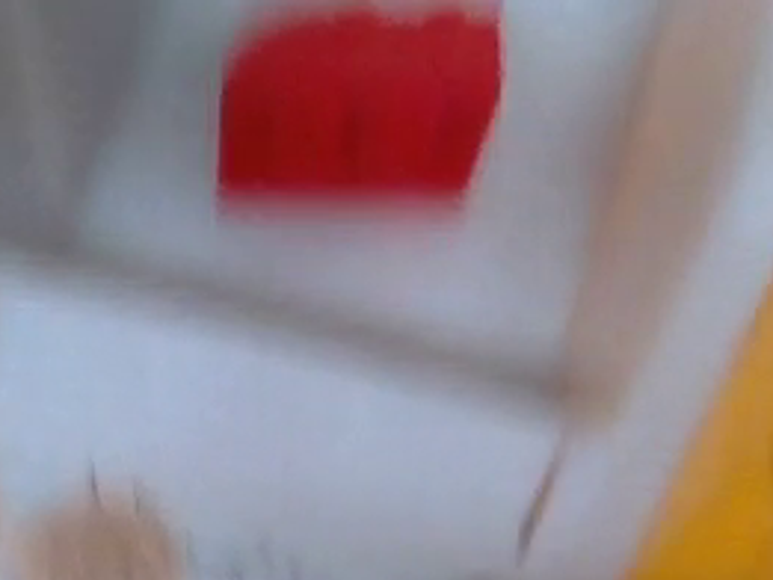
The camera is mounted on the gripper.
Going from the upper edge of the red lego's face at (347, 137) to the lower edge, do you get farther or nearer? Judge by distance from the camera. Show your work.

Normal (right, down, forward): [0.06, 0.73, -0.68]
Result: farther

